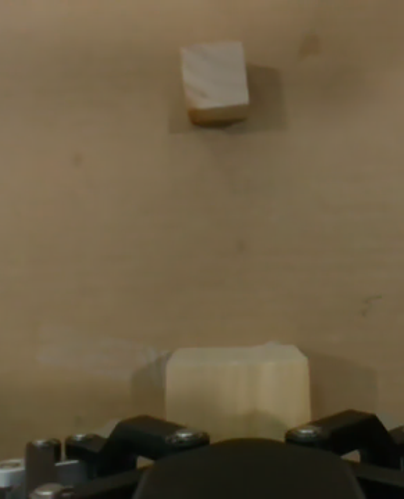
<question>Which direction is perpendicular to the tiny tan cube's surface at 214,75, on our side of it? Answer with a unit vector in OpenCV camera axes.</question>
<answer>[-0.06, -0.07, -1.00]</answer>
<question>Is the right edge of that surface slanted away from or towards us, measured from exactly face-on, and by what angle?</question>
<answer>2° towards</answer>
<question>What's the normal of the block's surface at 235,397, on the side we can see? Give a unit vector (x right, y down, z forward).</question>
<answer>[-0.06, -0.03, -1.00]</answer>
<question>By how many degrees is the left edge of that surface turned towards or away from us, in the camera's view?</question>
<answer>0°</answer>
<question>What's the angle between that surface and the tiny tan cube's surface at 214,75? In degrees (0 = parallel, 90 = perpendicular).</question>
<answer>2°</answer>
